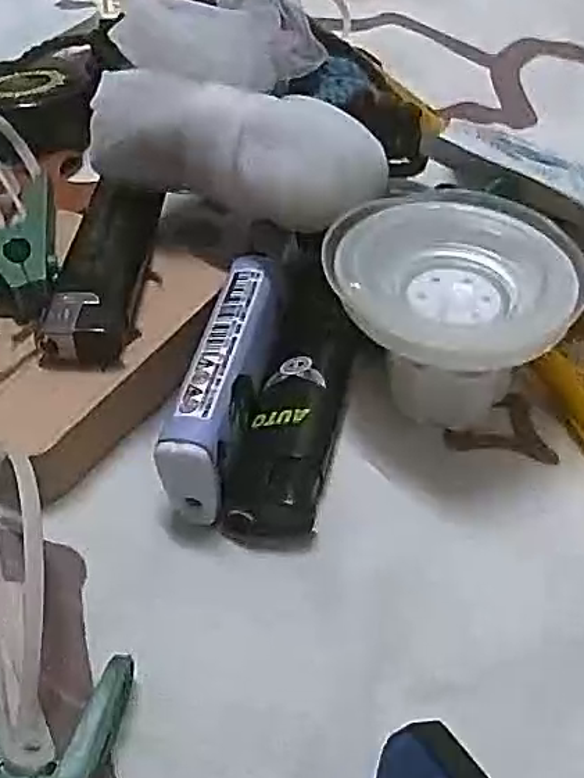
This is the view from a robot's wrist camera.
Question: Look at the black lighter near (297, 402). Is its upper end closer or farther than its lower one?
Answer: farther

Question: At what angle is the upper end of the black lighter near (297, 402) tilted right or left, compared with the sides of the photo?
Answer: right by 14 degrees

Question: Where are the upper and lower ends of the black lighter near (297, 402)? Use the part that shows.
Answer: (329, 259) and (259, 543)

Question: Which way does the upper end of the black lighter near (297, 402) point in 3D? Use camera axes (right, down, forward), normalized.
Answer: (0.20, -0.75, 0.63)

